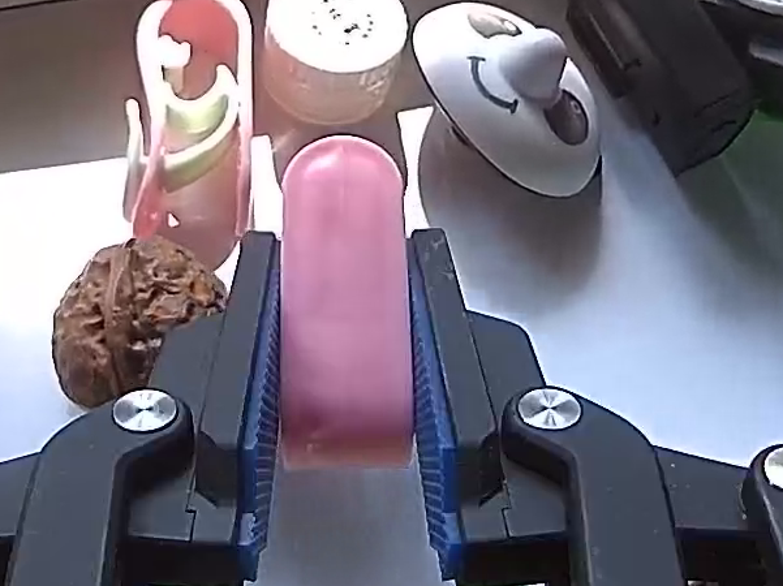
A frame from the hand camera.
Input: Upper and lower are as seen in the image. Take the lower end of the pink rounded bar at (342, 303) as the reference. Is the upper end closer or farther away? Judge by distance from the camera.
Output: Farther away.
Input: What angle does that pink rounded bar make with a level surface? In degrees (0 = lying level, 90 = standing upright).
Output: 6°.
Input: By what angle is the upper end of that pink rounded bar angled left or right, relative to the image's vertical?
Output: Left by 1°.
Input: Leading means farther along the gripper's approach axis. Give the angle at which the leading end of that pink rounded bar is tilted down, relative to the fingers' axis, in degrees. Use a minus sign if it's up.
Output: -42
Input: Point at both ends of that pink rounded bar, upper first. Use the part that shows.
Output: (338, 137) and (345, 468)
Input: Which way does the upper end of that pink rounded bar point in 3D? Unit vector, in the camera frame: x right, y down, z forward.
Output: [-0.05, -0.96, 0.27]
